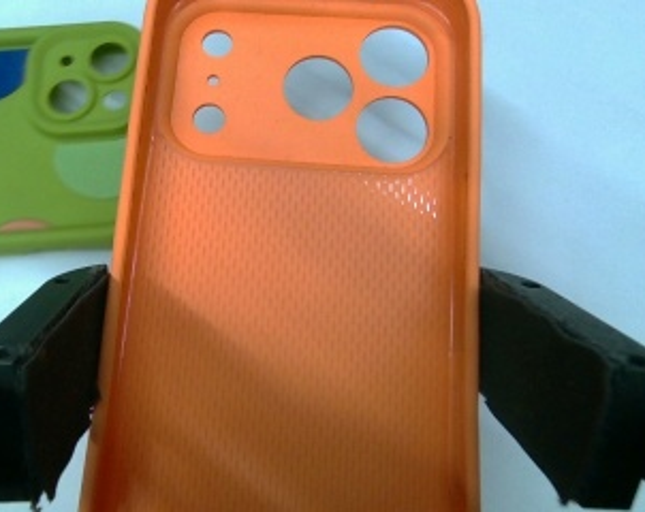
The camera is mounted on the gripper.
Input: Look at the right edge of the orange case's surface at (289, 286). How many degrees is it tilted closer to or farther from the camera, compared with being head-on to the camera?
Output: 3 degrees farther from the camera
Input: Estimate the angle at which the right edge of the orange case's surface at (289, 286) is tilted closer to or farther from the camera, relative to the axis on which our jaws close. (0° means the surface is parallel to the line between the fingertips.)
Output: 3 degrees closer to the camera
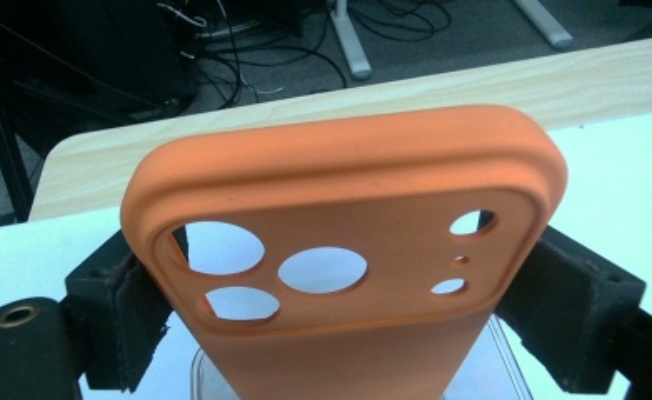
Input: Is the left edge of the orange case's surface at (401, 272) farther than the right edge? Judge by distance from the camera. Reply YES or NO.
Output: NO
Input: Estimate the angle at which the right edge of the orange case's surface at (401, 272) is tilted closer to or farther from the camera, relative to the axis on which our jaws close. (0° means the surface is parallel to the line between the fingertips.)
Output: 2 degrees farther from the camera
